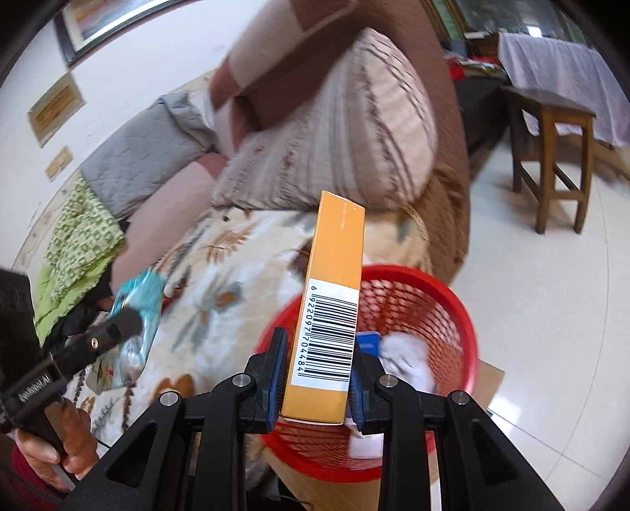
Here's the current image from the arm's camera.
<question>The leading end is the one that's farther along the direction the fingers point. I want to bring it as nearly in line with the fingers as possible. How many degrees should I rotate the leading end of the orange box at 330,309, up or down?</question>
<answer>Turn it down by 51 degrees.</answer>
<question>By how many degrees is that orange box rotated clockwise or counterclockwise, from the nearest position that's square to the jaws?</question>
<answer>Clockwise by 11 degrees.</answer>
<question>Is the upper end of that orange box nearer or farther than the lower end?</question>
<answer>Farther.</answer>
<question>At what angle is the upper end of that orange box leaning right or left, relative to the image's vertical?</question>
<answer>Right by 8 degrees.</answer>
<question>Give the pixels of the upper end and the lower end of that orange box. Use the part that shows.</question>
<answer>343,193 and 312,424</answer>
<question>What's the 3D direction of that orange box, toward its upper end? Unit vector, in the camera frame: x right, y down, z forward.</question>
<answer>x=0.15, y=-0.87, z=0.46</answer>
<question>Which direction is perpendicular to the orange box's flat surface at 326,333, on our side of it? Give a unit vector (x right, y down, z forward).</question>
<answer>x=0.23, y=-0.43, z=-0.87</answer>
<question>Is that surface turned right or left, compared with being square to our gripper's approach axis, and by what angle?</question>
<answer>Right by 15 degrees.</answer>
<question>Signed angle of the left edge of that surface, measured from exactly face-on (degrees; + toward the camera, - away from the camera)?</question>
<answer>16</answer>
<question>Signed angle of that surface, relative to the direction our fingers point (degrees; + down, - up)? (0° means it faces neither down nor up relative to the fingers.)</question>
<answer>-37</answer>
